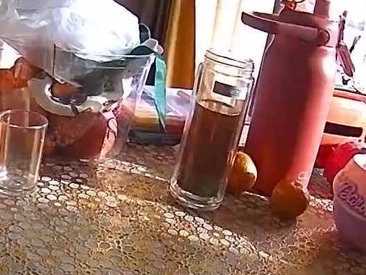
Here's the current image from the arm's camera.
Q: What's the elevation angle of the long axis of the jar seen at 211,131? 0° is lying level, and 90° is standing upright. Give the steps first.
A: Ends: upper 228,53; lower 191,209
Axis, lower to upper (right, down, forward): [0.21, -0.90, -0.39]
Up: [0.24, -0.92, -0.32]
Result: 86°
